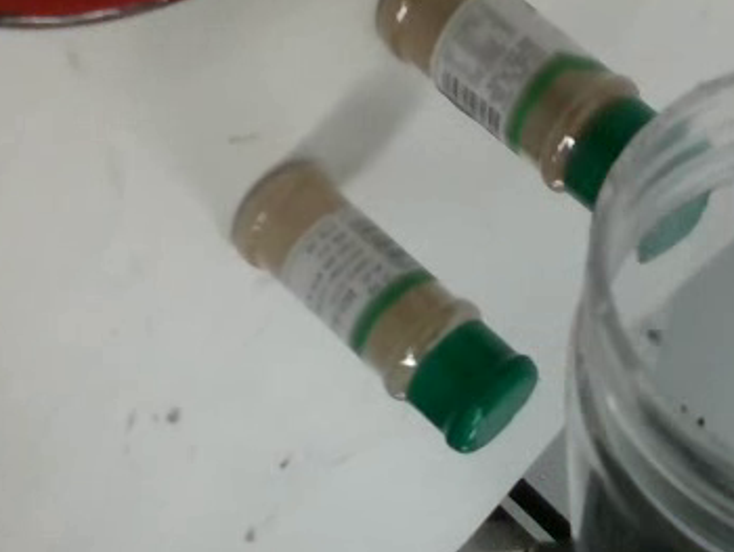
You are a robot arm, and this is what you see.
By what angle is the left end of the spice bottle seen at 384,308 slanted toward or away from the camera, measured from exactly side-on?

Away by 25 deg.

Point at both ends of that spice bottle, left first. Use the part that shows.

254,186 and 507,422

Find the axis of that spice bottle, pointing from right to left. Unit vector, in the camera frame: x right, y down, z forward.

x=-0.66, y=-0.61, z=0.44

